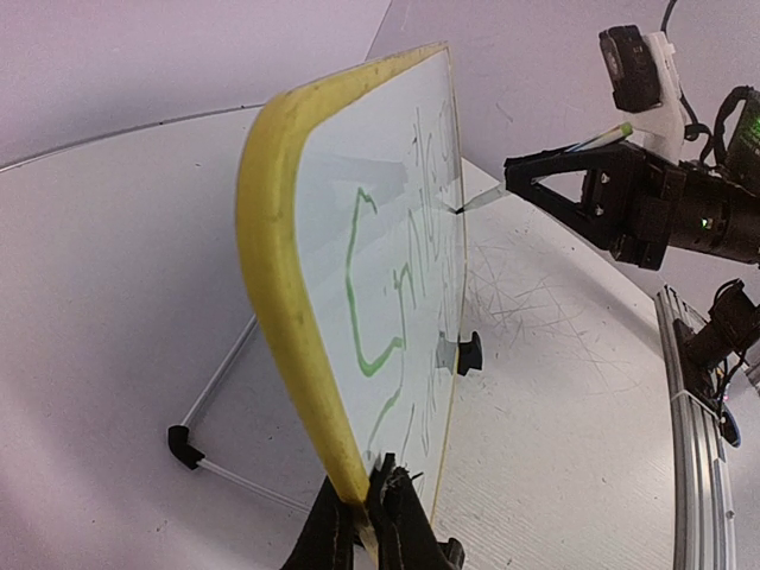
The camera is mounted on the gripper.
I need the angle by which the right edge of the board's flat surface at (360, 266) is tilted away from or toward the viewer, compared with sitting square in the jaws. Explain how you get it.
Normal (right, down, forward): x=0.96, y=0.01, z=-0.27
Line between the fingertips: x=1.00, y=0.00, z=0.02
Result: 73° away
